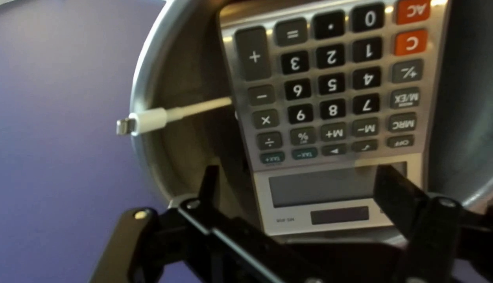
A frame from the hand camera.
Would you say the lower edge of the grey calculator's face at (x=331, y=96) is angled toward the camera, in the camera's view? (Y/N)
N
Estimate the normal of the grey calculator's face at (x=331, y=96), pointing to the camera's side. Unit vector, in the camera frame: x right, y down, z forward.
x=-0.01, y=0.51, z=-0.86
